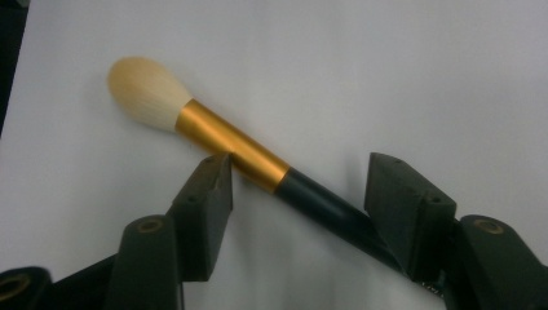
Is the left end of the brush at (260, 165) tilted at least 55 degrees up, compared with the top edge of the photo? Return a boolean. False
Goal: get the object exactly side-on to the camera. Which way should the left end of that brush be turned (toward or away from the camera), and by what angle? Turn it toward the camera by 7 degrees.
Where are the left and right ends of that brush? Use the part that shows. (111, 67) and (406, 260)
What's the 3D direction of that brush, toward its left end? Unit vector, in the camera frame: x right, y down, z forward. [-0.84, -0.54, 0.07]
